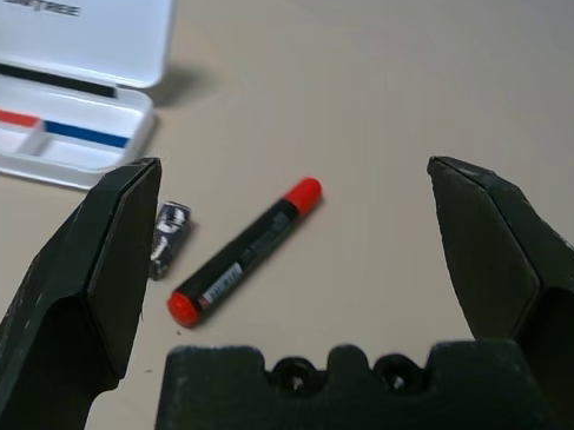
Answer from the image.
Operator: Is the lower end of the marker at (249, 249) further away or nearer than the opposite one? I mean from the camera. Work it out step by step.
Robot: Ends: lower (177, 322); upper (317, 180)
Axis, upper to lower (right, down, forward): x=-0.56, y=0.56, z=-0.61
Result: Nearer
